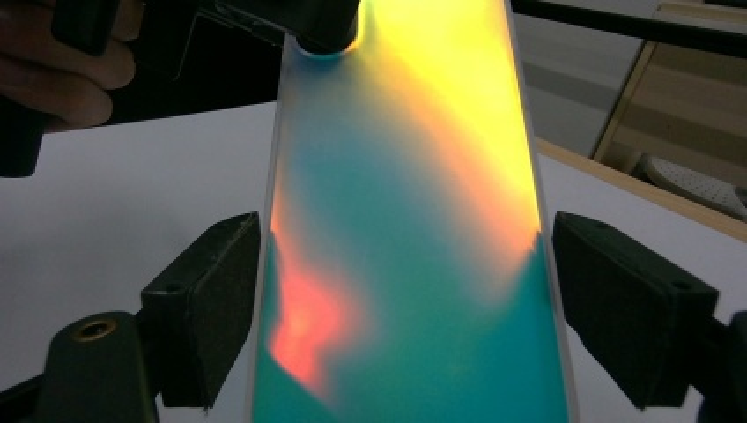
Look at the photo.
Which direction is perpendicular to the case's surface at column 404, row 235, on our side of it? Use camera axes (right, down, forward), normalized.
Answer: (-0.02, -0.40, -0.92)
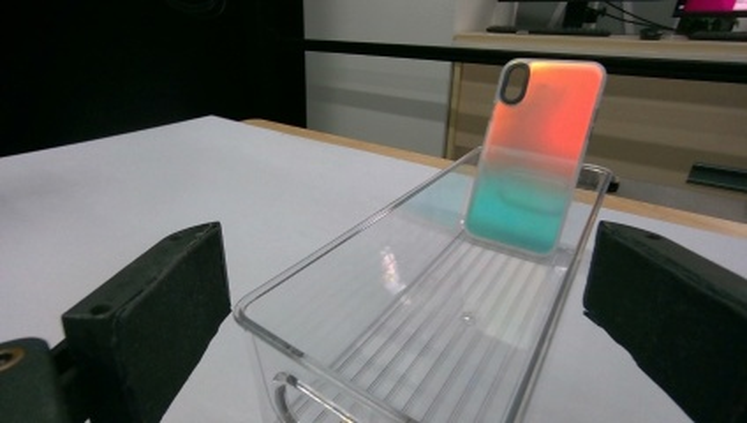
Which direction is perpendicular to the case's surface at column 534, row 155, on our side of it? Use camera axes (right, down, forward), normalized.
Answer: (-0.49, 0.03, -0.87)
